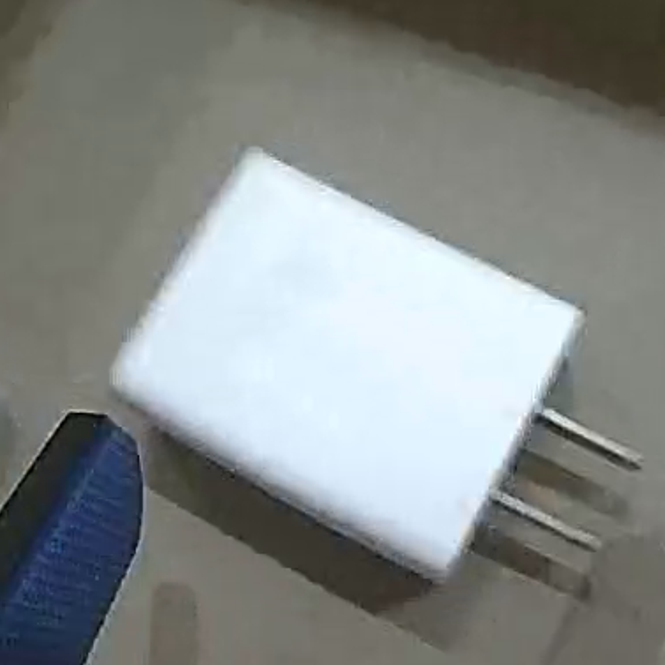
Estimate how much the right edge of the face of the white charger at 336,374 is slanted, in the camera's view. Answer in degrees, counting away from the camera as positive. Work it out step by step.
Normal (right, down, forward): x=-0.11, y=-0.23, z=-0.97
Result: -6

